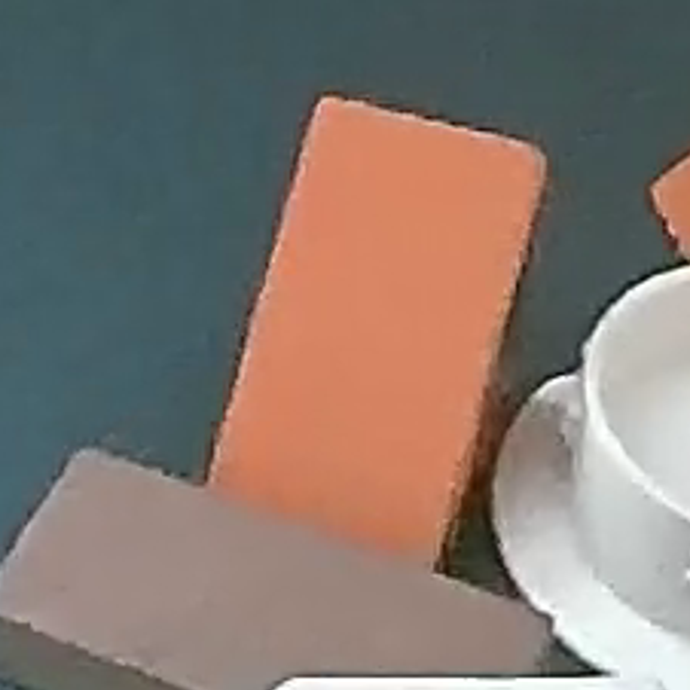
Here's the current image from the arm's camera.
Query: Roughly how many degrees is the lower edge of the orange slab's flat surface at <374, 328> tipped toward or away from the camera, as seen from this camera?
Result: toward by 6°
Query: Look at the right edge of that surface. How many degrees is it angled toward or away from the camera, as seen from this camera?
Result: toward by 10°
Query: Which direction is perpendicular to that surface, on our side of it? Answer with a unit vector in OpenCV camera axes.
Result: [-0.18, -0.09, -0.98]
